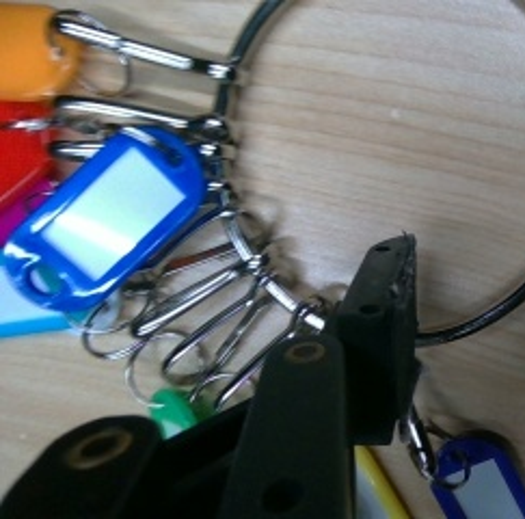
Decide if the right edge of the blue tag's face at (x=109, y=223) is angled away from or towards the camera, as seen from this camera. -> Towards.
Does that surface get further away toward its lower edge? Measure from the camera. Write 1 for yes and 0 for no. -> 1
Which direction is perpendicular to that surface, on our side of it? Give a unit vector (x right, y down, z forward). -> (-0.30, 0.19, -0.93)
